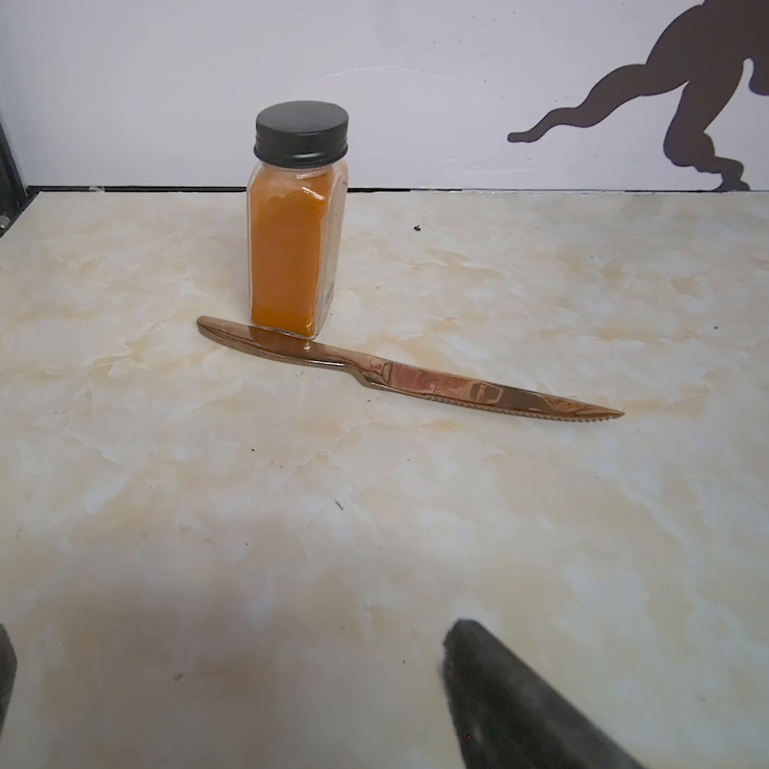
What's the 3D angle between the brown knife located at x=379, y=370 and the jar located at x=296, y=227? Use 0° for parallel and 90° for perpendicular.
87 degrees
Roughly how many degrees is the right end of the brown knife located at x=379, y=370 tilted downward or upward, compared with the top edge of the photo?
down by 14 degrees
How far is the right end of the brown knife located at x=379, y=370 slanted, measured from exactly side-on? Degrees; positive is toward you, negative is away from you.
-2
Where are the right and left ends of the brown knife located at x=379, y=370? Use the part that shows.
x=618, y=428 and x=196, y=326
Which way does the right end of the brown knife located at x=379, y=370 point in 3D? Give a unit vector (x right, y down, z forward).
[0.97, 0.24, 0.05]
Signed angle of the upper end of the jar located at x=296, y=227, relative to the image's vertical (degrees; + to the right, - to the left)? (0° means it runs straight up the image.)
3
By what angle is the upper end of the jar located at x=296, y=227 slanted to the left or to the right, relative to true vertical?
0 degrees
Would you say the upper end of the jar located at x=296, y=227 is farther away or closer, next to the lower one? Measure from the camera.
closer
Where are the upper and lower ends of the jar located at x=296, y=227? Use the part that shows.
x=303, y=101 and x=289, y=337
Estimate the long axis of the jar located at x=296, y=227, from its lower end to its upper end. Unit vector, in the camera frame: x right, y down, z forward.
[0.17, -0.76, -0.62]
